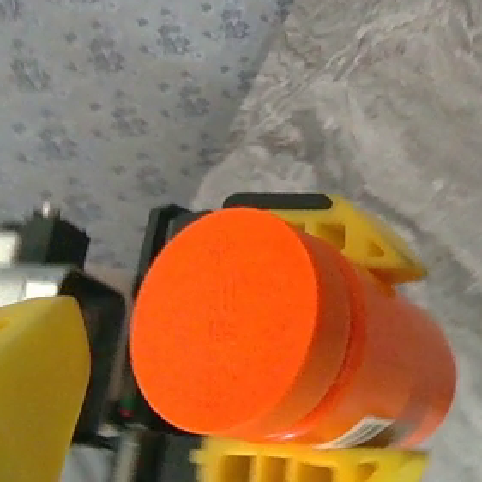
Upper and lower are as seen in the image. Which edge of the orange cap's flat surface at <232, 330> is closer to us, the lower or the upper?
Lower
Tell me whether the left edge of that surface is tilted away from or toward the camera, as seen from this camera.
Away
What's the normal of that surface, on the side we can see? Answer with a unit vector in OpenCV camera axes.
(-0.46, -0.26, -0.85)
